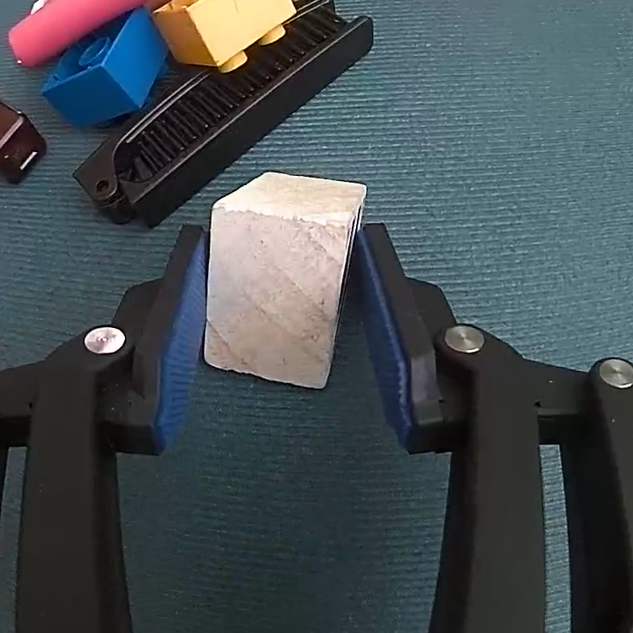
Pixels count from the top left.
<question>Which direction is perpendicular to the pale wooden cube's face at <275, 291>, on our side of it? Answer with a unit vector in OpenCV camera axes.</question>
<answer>[-0.09, 0.30, -0.95]</answer>
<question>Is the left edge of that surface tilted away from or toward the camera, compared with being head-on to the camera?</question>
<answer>away</answer>
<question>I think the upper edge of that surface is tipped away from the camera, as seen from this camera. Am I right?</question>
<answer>no</answer>
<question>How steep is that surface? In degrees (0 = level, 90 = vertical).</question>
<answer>34 degrees</answer>
